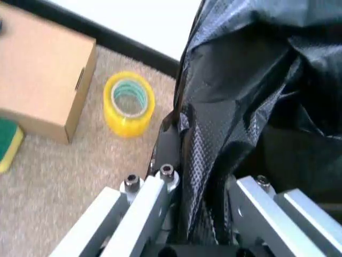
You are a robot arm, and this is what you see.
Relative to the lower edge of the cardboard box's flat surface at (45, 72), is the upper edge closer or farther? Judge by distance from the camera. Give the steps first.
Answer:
Normal (right, down, forward): (0.34, -0.50, -0.80)
Result: farther
